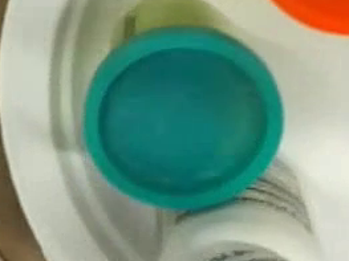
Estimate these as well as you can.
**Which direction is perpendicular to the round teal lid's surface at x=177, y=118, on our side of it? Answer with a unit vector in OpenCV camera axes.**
x=0.03, y=0.43, z=-0.90

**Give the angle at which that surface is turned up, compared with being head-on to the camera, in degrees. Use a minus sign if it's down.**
-25

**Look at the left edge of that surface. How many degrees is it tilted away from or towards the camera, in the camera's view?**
towards the camera by 2°

